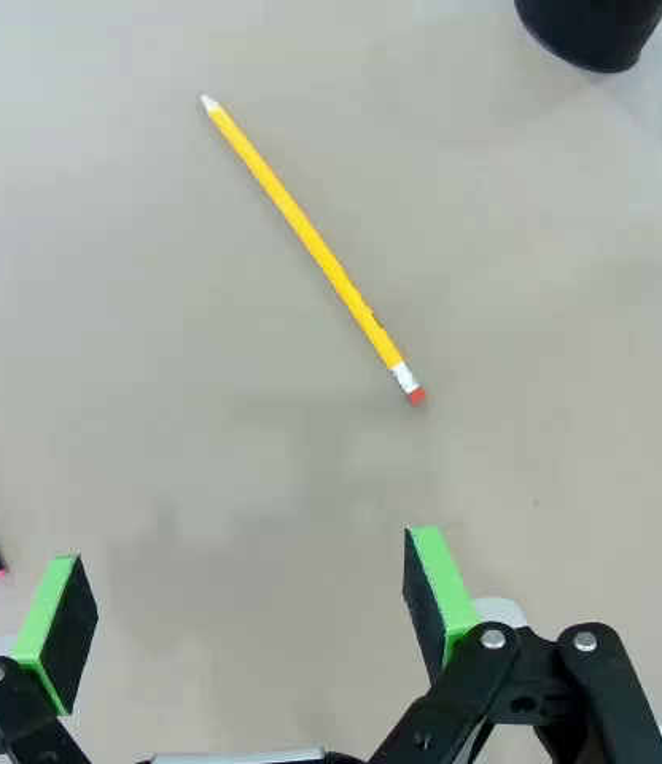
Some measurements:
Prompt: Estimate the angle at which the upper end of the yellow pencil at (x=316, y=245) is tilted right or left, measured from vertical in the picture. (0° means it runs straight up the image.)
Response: 35 degrees left.

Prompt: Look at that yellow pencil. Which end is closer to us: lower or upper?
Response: The lower end.

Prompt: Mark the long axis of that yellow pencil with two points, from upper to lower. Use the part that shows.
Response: (x=203, y=94) and (x=420, y=402)

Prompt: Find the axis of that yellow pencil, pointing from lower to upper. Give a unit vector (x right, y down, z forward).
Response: [-0.53, -0.84, 0.10]

